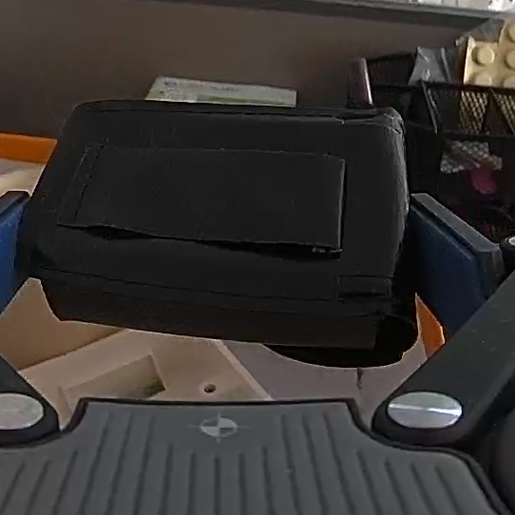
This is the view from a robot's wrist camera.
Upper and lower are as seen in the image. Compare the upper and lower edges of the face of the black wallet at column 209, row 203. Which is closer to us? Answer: Lower.
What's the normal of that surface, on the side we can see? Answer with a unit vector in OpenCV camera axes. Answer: x=-0.01, y=-0.46, z=-0.89
